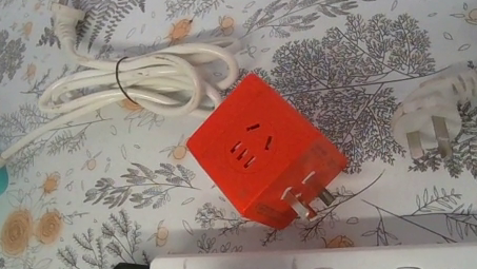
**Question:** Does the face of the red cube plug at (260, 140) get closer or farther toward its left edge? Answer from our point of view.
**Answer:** Farther.

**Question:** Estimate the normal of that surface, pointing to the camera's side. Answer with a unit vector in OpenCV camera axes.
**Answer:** (-0.45, -0.31, -0.84)

